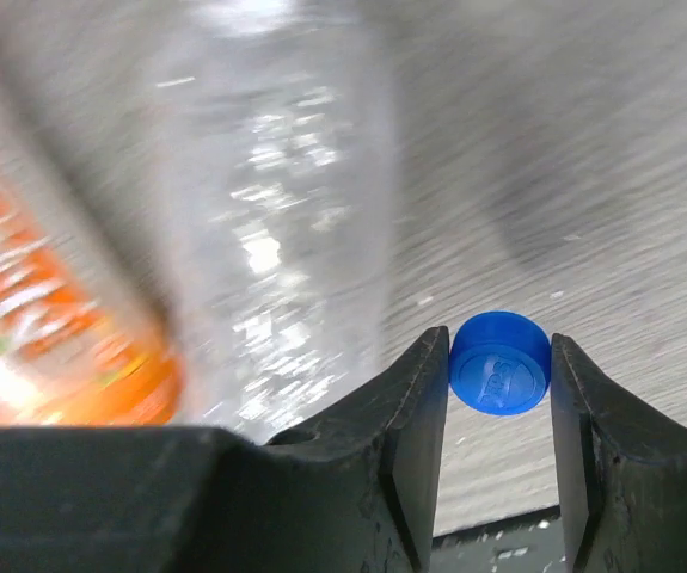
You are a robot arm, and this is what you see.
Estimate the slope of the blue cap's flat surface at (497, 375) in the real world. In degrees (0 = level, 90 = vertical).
9 deg
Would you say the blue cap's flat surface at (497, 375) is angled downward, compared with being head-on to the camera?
yes
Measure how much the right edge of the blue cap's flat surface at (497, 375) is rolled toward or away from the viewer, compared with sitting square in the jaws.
toward the viewer by 3 deg
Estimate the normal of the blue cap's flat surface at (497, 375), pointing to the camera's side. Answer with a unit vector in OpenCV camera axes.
(-0.33, 0.42, -0.84)
